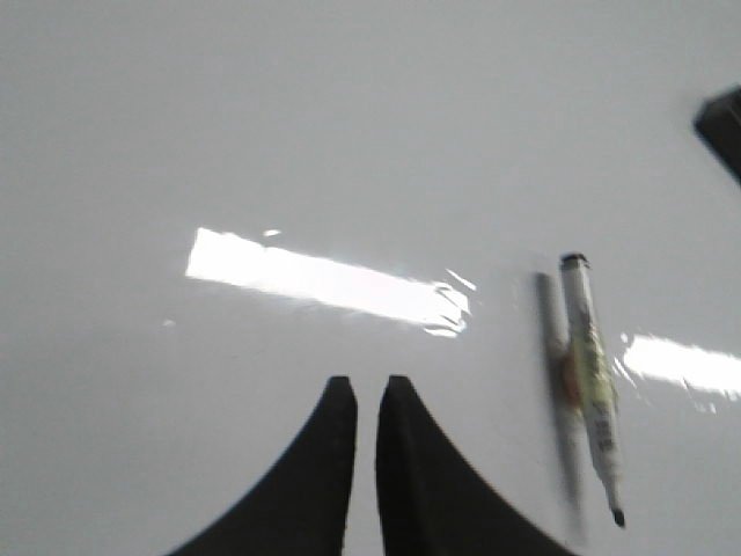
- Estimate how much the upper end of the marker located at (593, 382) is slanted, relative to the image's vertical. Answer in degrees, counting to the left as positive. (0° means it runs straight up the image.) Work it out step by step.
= Ends: upper (571, 253); lower (618, 526)
Result: 10
